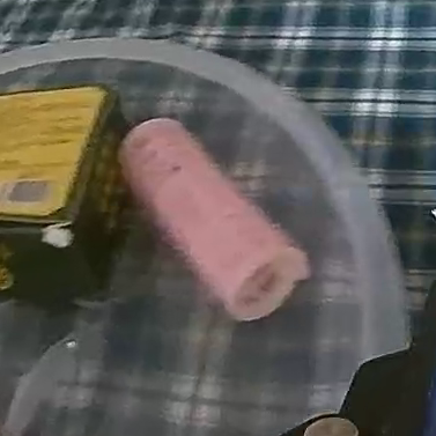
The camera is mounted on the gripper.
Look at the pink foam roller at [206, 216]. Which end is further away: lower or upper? Upper
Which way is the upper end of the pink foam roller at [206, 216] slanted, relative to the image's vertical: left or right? Left
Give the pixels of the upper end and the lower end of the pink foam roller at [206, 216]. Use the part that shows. [135, 127] and [281, 303]
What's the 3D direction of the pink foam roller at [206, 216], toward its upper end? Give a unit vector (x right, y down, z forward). x=-0.53, y=-0.60, z=0.59
